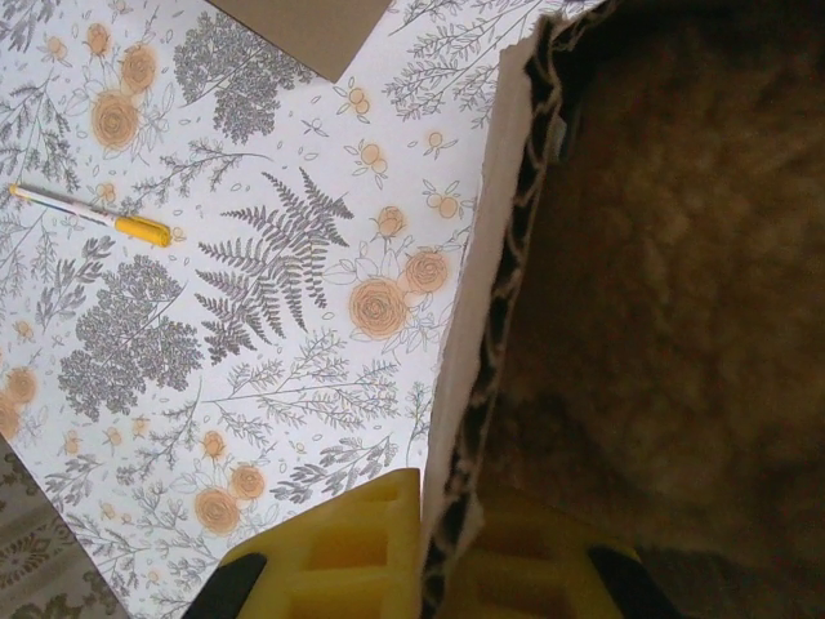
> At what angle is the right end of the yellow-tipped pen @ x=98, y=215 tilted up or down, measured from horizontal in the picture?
down by 18 deg
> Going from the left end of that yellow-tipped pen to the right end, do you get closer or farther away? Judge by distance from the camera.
closer
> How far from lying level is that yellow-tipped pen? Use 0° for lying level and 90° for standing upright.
2 deg
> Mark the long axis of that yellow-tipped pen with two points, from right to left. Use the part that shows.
x=173, y=240 and x=10, y=186
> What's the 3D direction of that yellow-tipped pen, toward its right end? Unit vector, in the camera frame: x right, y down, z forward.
[0.93, 0.30, -0.23]
